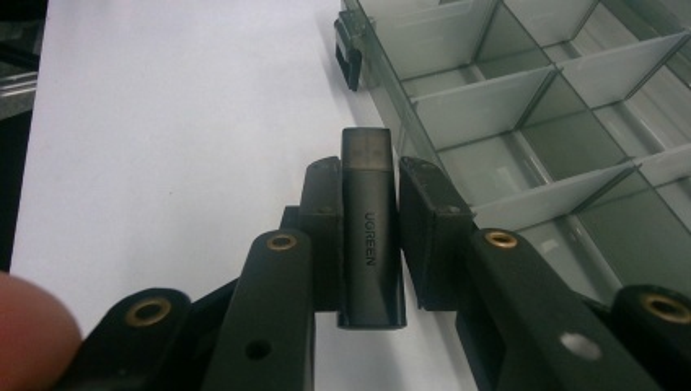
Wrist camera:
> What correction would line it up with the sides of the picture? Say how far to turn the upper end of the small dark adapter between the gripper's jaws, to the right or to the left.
turn it 1° to the right
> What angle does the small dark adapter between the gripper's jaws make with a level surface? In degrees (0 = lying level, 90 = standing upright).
1°
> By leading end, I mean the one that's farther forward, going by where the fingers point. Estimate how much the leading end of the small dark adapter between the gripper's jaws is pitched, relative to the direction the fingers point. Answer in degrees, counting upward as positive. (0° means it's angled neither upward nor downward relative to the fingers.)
46
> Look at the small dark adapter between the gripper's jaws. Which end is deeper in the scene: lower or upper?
the upper end
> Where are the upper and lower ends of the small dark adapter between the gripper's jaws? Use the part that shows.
[369, 127] and [372, 329]
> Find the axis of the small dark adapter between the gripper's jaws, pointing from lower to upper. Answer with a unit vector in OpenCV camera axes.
(0.02, -0.90, 0.44)
